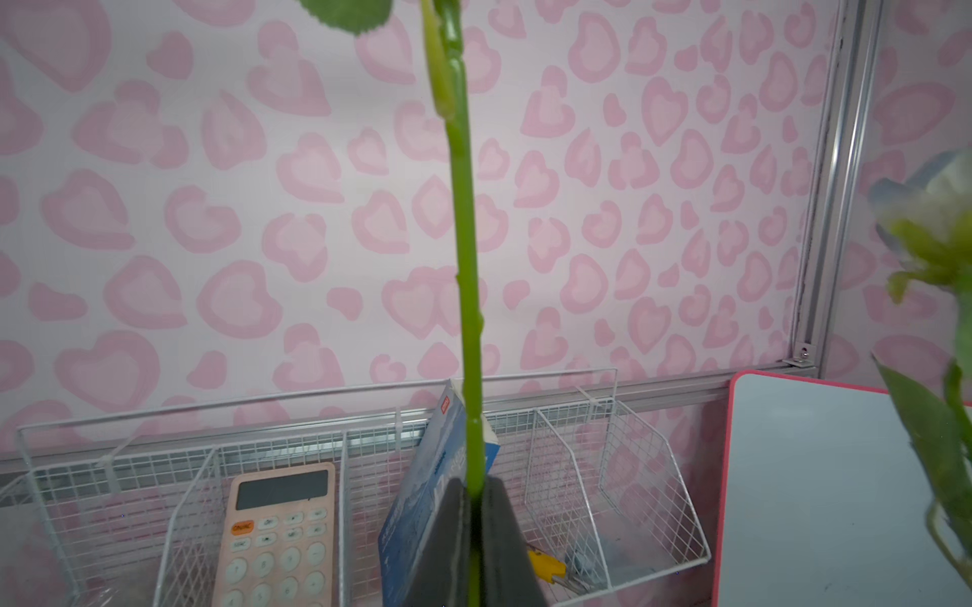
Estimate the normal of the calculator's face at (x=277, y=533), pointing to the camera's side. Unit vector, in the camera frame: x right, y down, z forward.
[0.28, -0.64, -0.71]
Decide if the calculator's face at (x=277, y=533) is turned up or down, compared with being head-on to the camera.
Up.
